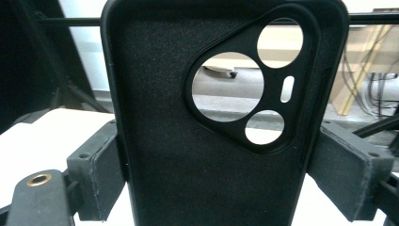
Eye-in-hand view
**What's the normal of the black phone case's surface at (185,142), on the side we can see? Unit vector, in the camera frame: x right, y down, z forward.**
x=0.03, y=0.38, z=-0.93

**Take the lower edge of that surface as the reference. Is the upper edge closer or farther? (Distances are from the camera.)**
closer

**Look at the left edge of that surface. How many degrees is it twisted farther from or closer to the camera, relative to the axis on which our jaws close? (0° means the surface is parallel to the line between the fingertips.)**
closer by 1°

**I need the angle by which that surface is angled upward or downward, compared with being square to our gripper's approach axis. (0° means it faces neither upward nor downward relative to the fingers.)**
down by 4°

